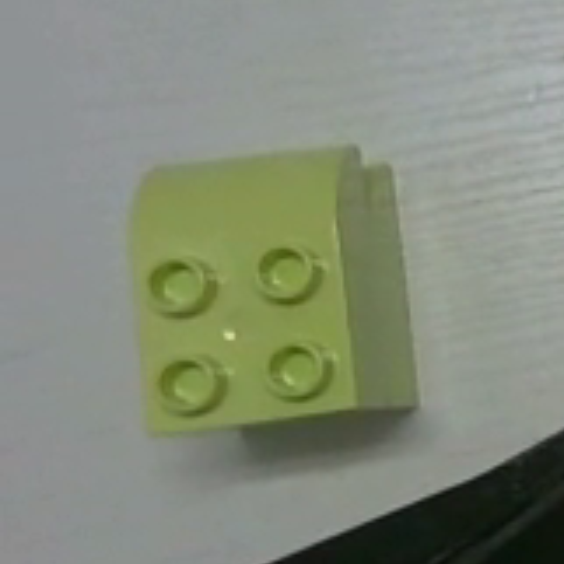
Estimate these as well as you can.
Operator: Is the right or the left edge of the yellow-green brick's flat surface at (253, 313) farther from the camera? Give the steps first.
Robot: Normal (right, down, forward): [-0.28, -0.10, -0.95]
Result: left
